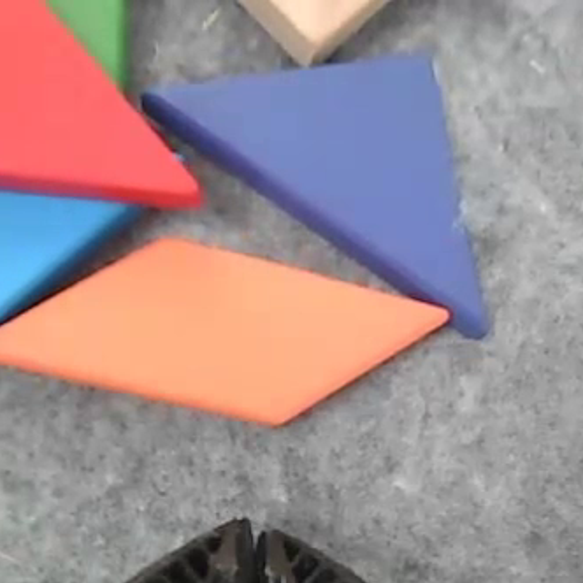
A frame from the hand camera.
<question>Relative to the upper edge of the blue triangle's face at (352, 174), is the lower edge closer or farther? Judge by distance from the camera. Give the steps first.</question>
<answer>Normal (right, down, forward): (0.20, -0.20, -0.96)
Result: closer</answer>
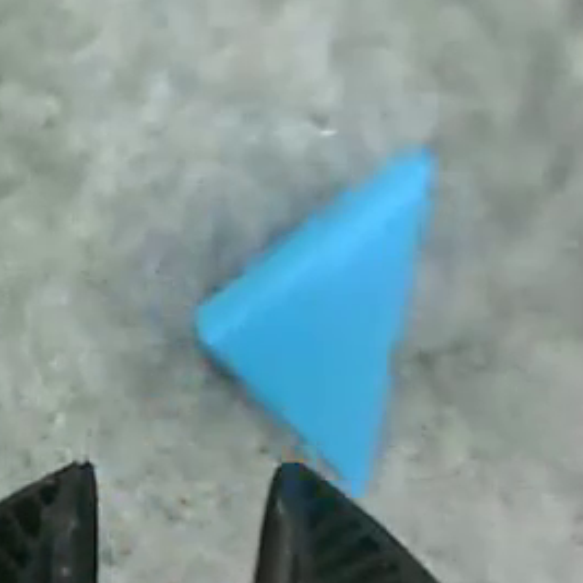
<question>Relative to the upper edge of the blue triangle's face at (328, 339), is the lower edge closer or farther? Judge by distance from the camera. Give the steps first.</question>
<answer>Normal (right, down, forward): (0.15, 0.51, -0.85)
Result: farther</answer>
